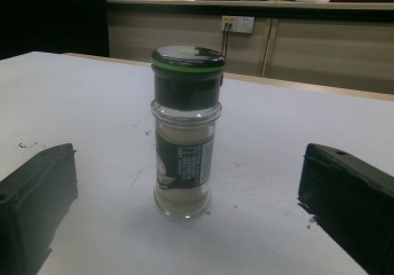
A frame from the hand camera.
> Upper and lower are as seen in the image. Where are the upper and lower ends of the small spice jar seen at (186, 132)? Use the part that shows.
(190, 46) and (182, 217)
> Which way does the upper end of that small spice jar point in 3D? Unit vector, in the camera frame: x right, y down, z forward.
[0.06, -0.88, -0.48]
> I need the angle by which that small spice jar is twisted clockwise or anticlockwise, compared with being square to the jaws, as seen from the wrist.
0 degrees.
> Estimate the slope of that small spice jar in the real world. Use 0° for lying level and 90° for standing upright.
88 degrees.
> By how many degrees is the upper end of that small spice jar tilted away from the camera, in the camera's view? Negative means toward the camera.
-31
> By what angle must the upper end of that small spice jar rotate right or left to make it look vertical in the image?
Turn it left by 3 degrees.
